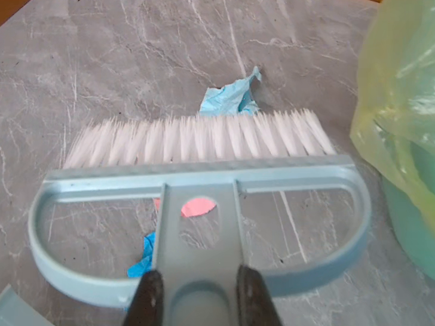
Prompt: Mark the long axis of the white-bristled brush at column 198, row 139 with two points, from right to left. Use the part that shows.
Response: column 333, row 131 and column 62, row 148

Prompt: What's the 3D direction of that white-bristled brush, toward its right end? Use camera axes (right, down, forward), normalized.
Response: x=0.99, y=-0.07, z=0.09

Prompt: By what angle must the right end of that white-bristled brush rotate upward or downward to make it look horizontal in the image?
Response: Turn it downward by 4°

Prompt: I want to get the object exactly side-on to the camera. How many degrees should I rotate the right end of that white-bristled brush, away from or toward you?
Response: Turn it toward me by 3°

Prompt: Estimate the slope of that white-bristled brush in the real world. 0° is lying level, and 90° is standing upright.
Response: 7°

